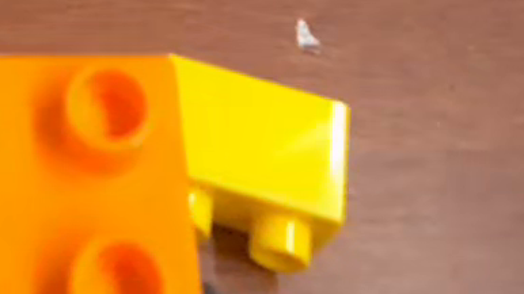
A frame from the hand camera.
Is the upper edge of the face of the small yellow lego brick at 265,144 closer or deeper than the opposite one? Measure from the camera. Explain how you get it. Normal (right, down, forward): x=0.41, y=-0.28, z=-0.87
Result: Deeper.
